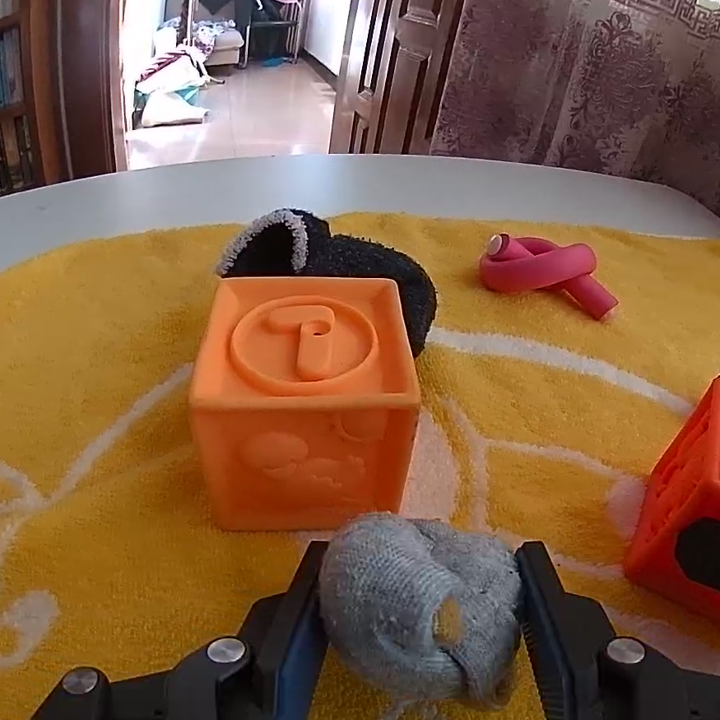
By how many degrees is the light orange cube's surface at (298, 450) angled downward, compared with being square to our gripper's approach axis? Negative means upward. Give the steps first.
Normal (right, down, forward): x=0.09, y=0.60, z=-0.80
Fingers: x=0.12, y=-0.14, z=0.98
Result: 29

